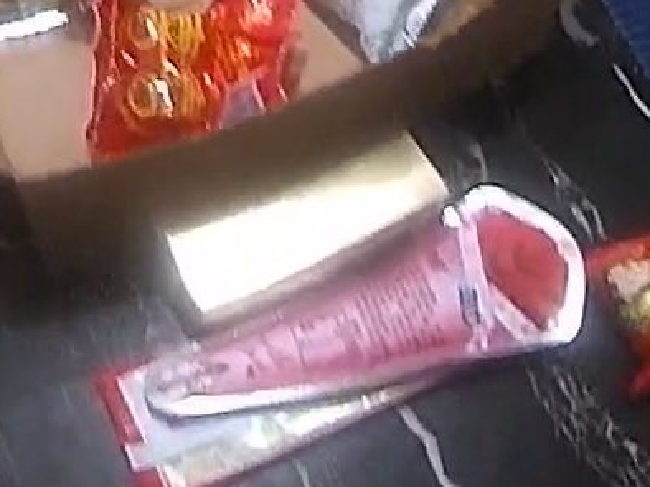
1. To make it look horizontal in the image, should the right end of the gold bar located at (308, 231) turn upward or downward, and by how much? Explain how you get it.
Ends: right (433, 161); left (180, 293)
Result: Turn it 28° down
